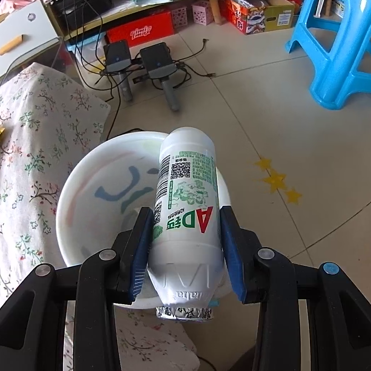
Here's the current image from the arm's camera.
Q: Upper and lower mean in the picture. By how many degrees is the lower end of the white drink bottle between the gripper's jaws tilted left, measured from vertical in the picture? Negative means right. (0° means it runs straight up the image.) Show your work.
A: Ends: lower (181, 307); upper (188, 127)
Result: 2
